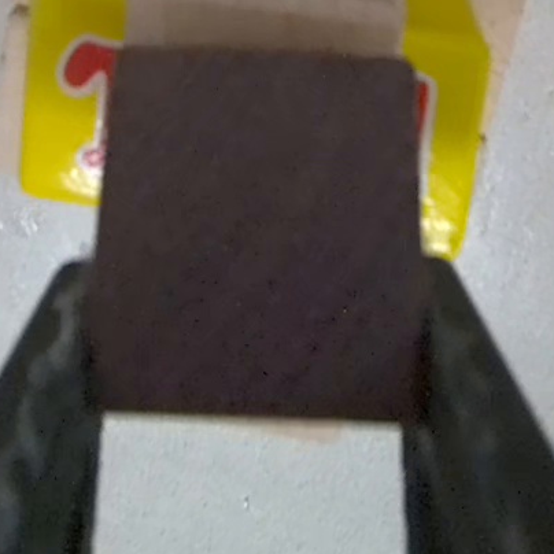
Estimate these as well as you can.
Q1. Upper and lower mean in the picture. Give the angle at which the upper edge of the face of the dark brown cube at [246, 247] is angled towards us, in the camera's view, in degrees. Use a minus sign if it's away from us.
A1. 2

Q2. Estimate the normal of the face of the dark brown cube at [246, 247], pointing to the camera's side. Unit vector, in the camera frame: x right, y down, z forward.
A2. x=0.01, y=0.06, z=-1.00

